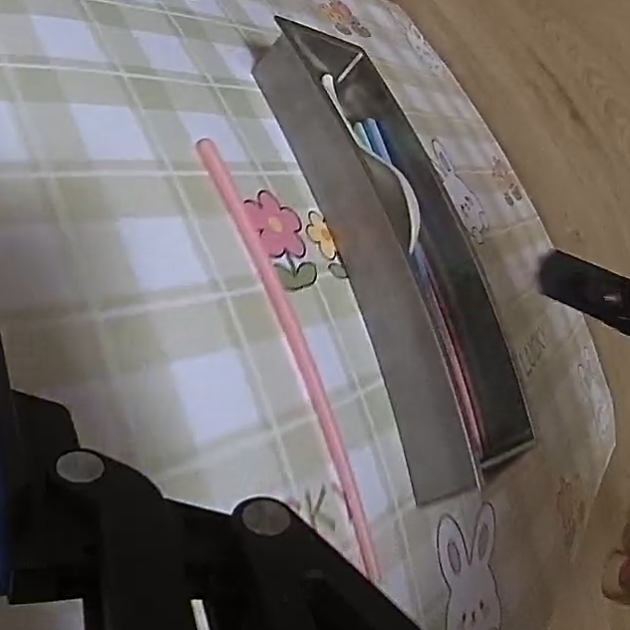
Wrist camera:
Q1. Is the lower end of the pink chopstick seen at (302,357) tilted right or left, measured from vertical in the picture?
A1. right

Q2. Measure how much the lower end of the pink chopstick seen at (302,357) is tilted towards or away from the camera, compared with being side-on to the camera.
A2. 4° towards the camera

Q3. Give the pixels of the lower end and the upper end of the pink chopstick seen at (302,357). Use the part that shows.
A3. (374,580) and (200,140)

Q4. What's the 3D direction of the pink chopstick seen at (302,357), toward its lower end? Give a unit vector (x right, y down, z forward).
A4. (0.43, 0.90, -0.10)

